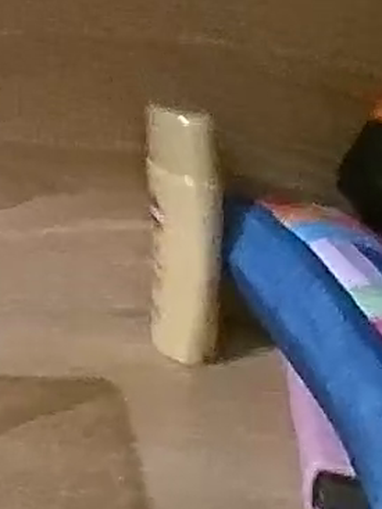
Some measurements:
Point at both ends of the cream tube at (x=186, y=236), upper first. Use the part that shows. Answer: (x=180, y=107) and (x=182, y=365)
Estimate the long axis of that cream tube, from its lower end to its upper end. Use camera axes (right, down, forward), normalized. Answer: (0.07, -0.94, -0.33)
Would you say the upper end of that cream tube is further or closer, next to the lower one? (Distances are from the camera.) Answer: Closer.
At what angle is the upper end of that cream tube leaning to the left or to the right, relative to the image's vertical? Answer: Left by 1 deg.
